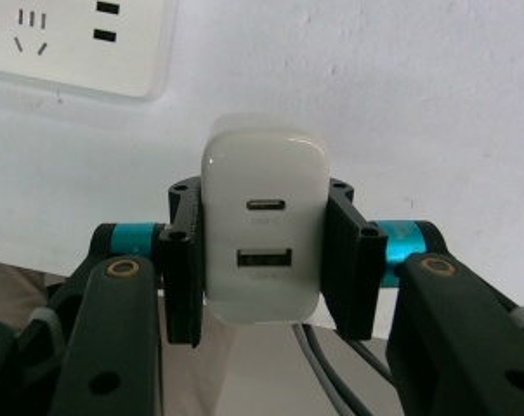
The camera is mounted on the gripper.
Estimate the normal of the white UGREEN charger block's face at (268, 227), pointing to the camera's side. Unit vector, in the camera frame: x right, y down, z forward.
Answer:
x=0.11, y=0.28, z=-0.95
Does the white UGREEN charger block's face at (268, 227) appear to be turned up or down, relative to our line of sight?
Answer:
Down
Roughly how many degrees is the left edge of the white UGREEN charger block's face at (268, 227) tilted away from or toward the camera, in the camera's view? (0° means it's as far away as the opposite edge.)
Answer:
7 degrees toward
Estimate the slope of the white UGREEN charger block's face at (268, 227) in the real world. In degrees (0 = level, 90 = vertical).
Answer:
4 degrees
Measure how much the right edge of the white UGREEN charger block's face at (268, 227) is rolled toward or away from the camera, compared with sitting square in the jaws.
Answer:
0 degrees
